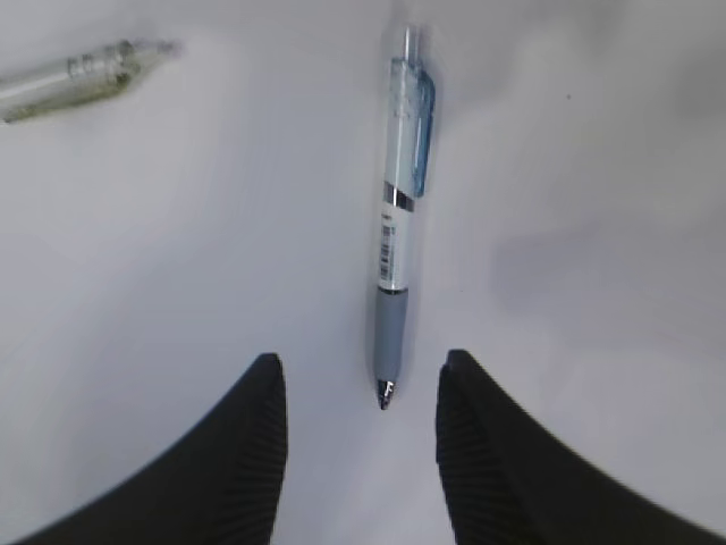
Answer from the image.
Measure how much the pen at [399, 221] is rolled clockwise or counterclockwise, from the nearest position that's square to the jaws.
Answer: clockwise by 4 degrees
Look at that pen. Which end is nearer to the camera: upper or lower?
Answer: the upper end
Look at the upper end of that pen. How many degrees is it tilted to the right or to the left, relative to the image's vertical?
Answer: to the right by 5 degrees
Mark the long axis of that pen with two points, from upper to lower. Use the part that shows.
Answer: [418, 26] and [381, 409]
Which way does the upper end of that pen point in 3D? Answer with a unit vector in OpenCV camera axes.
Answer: [0.07, -0.94, -0.32]
